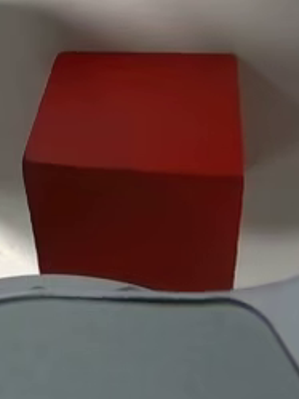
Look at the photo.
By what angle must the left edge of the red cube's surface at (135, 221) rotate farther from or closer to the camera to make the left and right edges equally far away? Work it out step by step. Normal (right, down, forward): [-0.05, 0.65, -0.76]
Result: Turn it 5 deg closer to the camera
